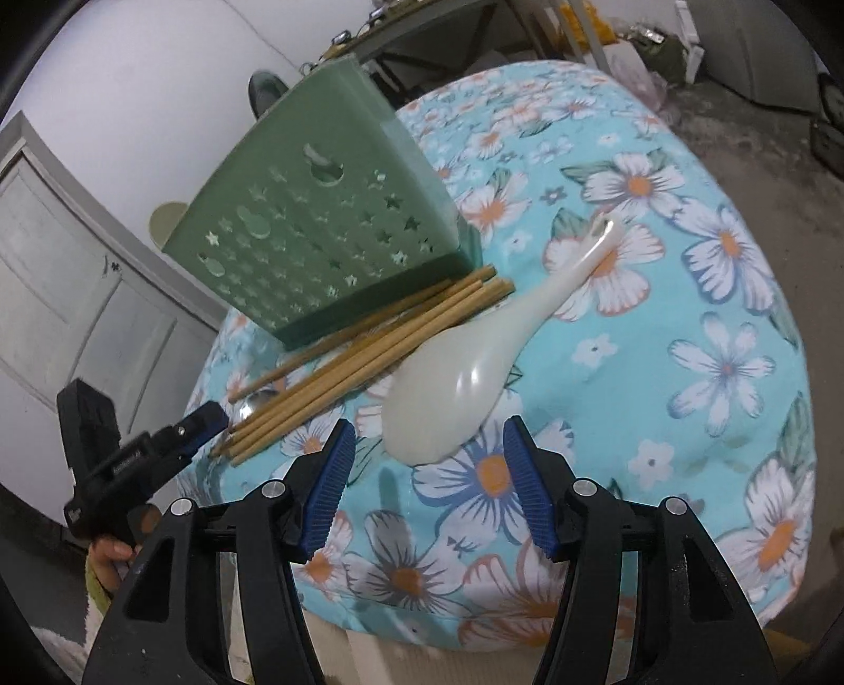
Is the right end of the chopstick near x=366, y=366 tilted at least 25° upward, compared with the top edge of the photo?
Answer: Yes
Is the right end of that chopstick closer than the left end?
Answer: Yes
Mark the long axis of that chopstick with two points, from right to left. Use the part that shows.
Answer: x=507, y=275 and x=229, y=459
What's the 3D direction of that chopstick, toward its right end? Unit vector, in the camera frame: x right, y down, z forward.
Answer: [0.82, -0.52, -0.24]
